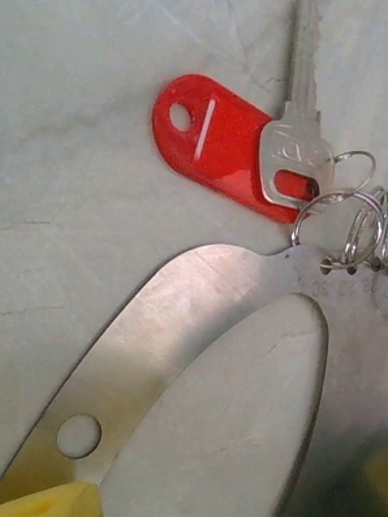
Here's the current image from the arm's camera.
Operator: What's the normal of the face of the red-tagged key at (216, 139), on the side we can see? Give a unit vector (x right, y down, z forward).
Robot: (0.49, 0.03, -0.87)
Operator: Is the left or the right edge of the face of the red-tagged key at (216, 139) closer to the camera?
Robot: The left edge.
